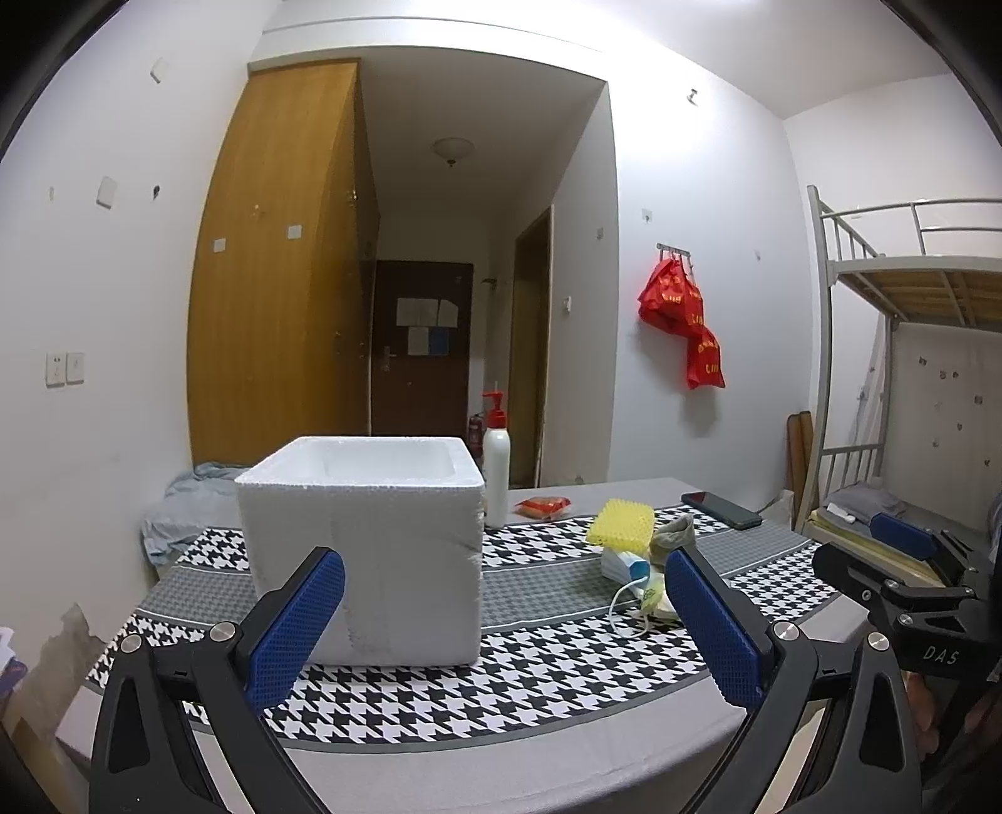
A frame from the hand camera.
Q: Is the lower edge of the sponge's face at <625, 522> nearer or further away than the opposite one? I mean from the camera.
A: Nearer
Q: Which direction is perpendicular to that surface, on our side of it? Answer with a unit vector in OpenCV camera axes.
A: [0.07, -0.98, -0.16]
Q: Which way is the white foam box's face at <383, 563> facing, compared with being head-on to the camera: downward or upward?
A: Down
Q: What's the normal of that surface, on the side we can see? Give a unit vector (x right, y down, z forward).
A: [0.20, 0.11, -0.97]
